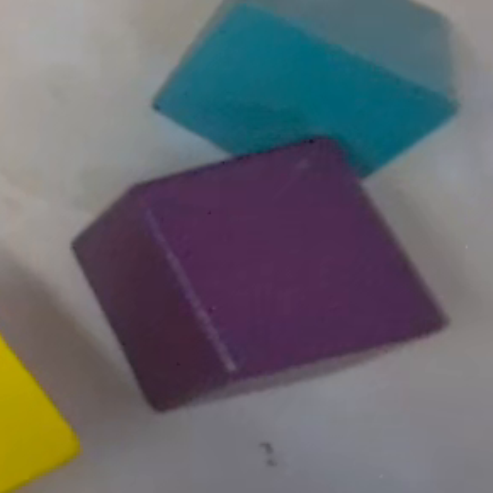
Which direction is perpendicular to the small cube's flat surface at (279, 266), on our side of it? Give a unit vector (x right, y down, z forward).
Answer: [0.37, -0.29, -0.88]
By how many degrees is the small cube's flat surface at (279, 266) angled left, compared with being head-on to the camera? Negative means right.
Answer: -24
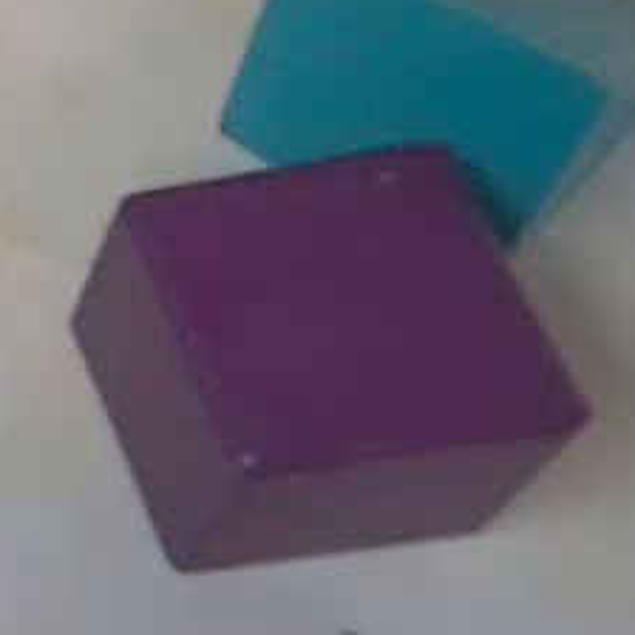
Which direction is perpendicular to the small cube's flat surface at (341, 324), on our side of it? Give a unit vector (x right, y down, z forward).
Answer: [0.25, -0.41, -0.88]
